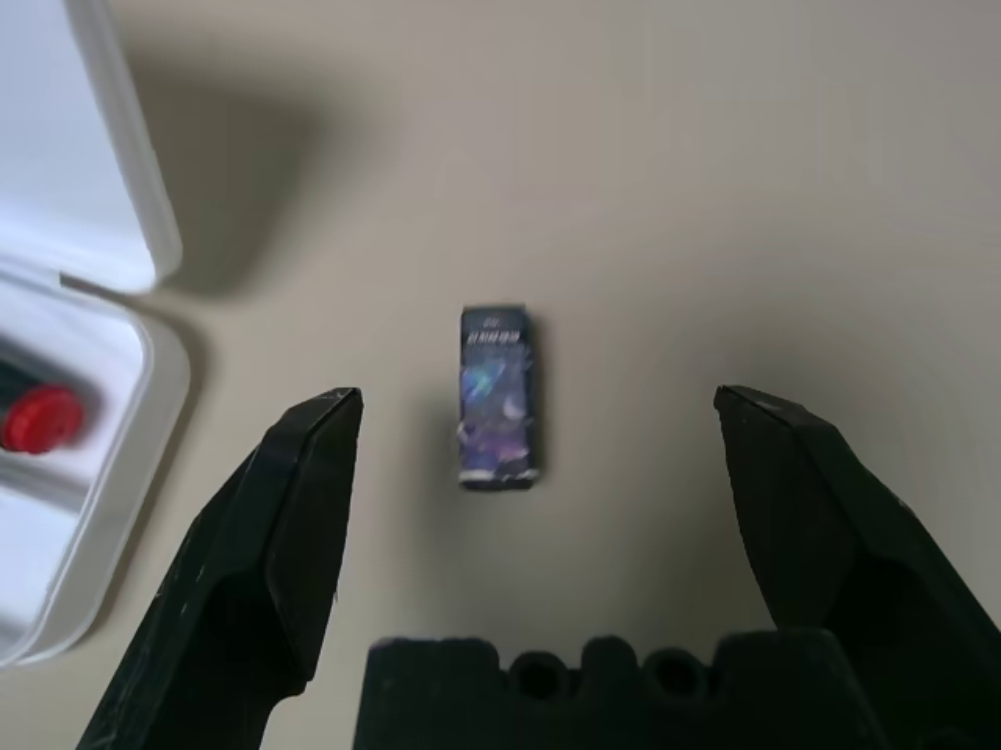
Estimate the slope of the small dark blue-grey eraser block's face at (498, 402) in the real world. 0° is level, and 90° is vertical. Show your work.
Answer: Normal (right, down, forward): (-0.07, -0.20, -0.98)
Up: (-0.07, -0.20, -0.98)
Result: 0°.
